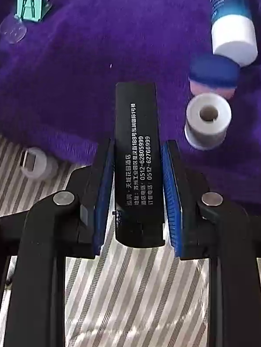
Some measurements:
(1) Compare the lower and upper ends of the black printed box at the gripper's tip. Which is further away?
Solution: the upper end
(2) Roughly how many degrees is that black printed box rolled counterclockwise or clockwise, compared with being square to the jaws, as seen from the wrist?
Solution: 1 degree counterclockwise
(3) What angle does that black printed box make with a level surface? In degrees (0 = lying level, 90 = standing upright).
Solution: 4 degrees
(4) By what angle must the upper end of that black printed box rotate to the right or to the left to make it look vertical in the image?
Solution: turn it 1 degree to the right
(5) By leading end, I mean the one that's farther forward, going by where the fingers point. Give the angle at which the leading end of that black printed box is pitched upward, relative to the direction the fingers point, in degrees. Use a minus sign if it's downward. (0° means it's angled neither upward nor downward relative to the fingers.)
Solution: 46
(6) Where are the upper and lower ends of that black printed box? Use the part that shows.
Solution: [136, 82] and [138, 248]
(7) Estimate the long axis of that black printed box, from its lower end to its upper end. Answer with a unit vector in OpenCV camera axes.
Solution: [-0.01, -0.99, 0.15]
